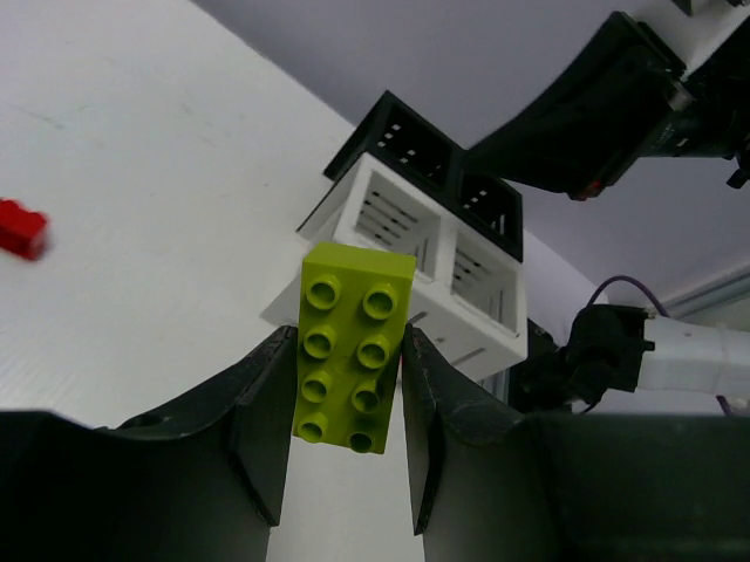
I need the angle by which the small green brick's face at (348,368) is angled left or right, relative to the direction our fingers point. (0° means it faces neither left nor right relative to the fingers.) left by 6 deg
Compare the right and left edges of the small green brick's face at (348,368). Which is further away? the left edge
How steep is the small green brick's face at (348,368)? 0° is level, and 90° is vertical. 63 deg
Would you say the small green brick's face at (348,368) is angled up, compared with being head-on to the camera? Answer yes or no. no
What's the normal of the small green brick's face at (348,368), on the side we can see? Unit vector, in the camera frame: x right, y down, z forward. x=-0.09, y=0.32, z=-0.95
